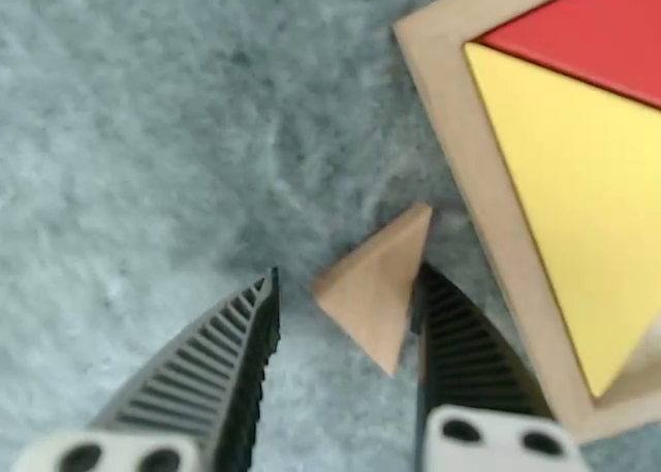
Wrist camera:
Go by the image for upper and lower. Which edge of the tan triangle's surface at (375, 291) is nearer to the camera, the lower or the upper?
the upper edge
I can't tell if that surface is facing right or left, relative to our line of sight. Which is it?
right
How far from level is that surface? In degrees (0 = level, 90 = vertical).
11 degrees
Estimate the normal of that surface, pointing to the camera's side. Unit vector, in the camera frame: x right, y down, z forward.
[0.17, 0.42, -0.89]
